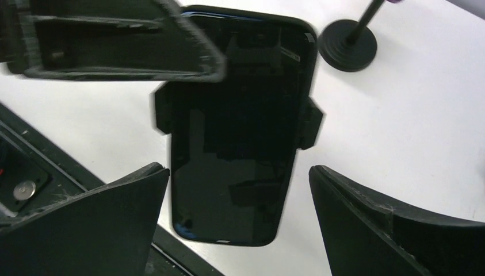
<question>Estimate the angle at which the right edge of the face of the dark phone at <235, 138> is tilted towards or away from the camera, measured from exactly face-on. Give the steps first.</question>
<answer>Normal (right, down, forward): x=0.00, y=0.41, z=-0.91
Result: 2° towards</answer>
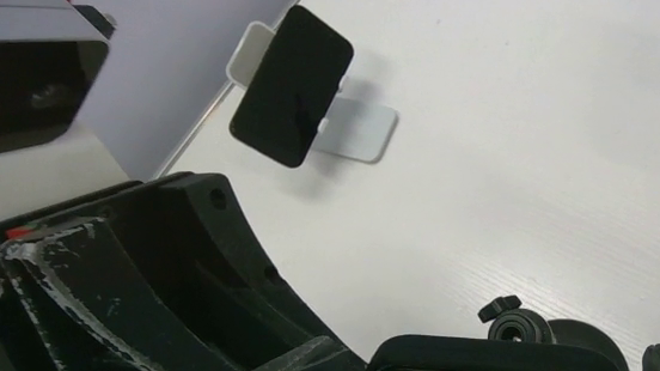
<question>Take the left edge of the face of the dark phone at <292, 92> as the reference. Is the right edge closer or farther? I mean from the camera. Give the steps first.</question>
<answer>Normal (right, down, forward): x=0.41, y=-0.01, z=-0.91
Result: Farther</answer>
